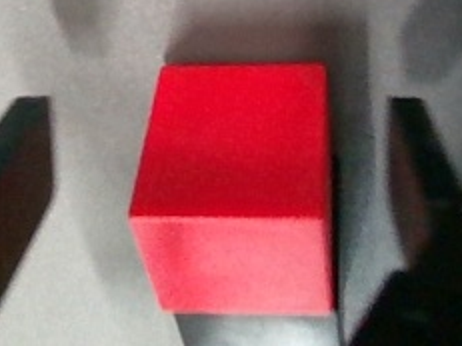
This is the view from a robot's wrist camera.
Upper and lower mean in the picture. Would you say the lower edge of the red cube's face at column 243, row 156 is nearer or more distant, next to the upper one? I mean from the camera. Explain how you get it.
Normal (right, down, forward): [-0.11, -0.52, -0.85]
Result: Nearer.
